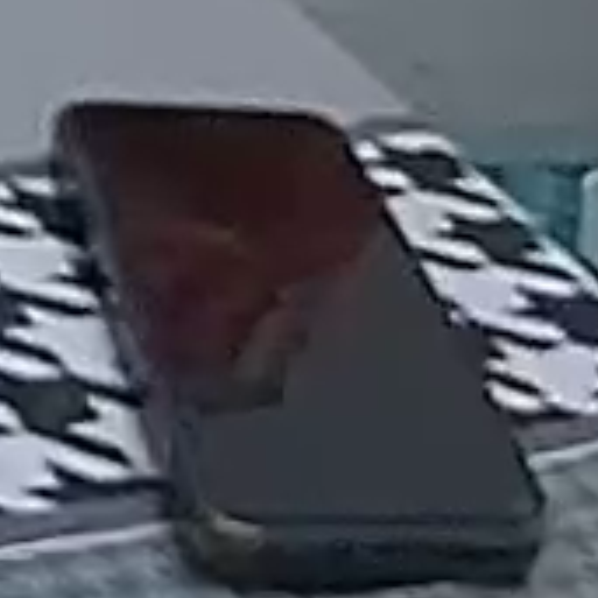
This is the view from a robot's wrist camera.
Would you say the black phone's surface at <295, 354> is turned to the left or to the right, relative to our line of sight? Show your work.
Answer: Normal (right, down, forward): [0.23, -0.83, -0.50]
Result: right
